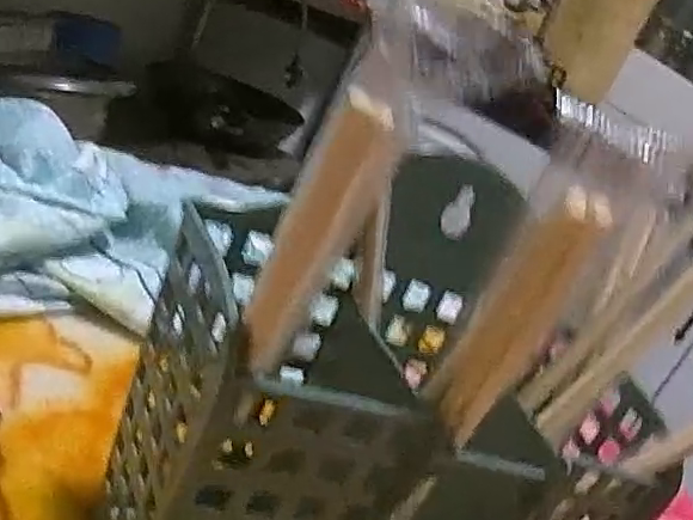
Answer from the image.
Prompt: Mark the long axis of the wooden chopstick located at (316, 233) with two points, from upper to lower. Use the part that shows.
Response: (383, 99) and (250, 369)

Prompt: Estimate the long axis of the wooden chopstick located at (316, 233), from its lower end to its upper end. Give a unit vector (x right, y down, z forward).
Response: x=0.36, y=-0.64, z=-0.68

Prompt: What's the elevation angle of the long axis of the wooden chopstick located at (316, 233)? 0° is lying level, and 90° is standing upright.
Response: 65°.

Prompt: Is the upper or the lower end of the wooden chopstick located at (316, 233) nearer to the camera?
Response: Upper.

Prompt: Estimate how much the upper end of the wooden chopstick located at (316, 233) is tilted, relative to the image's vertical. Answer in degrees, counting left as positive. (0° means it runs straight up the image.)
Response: -26

